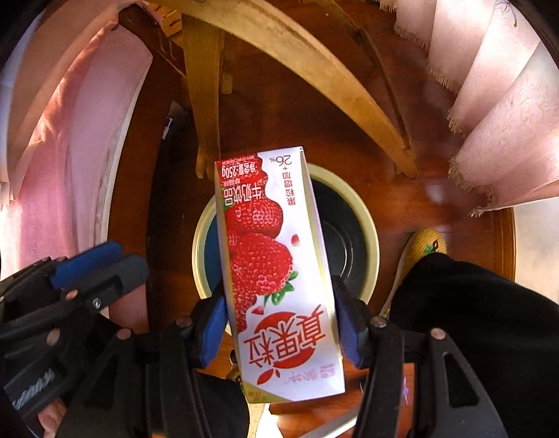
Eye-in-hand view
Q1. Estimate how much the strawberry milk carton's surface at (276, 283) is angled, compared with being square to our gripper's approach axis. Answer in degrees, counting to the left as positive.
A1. 4

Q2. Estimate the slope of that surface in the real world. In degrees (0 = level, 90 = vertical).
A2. 14°

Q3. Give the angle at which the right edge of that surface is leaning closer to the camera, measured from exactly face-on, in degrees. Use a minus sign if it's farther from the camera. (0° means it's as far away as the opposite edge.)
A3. 4

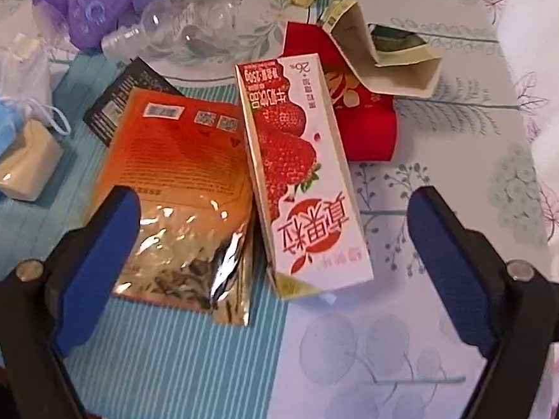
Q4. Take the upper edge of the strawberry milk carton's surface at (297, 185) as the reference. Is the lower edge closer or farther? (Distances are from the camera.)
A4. Closer

